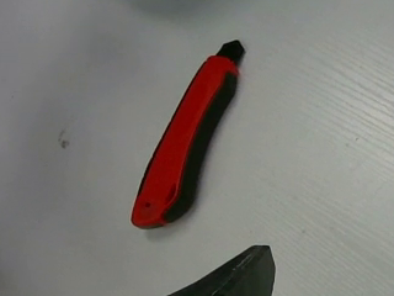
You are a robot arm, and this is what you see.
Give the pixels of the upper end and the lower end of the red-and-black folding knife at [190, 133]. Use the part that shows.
[234, 39] and [146, 230]
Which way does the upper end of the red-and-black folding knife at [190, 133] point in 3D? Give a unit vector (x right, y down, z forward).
(0.40, -0.90, 0.17)
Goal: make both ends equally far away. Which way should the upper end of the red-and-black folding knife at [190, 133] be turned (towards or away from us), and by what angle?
turn it 12° towards us
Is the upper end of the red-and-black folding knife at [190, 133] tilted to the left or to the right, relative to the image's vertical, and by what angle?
25° right
